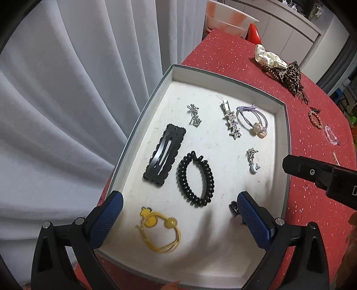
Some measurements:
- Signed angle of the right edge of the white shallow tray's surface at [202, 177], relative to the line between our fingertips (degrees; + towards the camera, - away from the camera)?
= 0
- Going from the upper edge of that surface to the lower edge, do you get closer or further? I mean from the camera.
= closer
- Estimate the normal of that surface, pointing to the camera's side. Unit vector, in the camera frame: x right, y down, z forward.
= (0.01, -0.37, -0.93)
